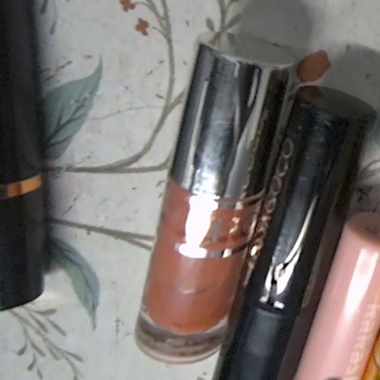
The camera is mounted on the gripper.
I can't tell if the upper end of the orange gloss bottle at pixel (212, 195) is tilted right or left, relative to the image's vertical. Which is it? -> right
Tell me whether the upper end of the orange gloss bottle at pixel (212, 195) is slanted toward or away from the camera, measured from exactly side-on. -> toward
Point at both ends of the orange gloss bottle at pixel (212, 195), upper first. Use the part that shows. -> (252, 49) and (168, 358)
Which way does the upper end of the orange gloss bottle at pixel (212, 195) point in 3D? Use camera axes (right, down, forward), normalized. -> x=0.21, y=-0.89, z=-0.40
